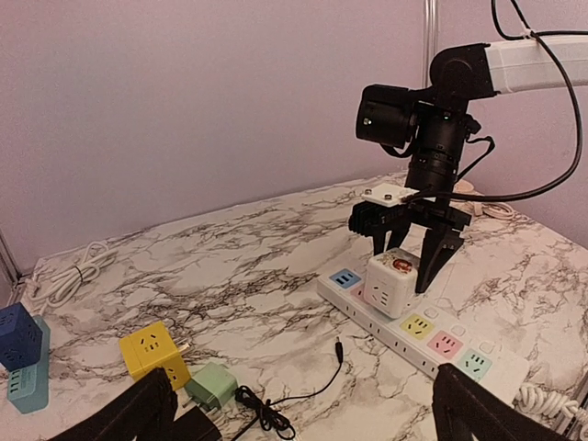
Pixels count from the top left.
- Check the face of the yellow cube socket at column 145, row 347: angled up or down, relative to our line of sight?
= up
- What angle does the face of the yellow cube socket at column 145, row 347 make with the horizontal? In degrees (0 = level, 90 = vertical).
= 1 degree
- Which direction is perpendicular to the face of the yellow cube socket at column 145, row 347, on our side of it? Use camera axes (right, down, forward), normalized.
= [-0.04, -0.88, -0.48]
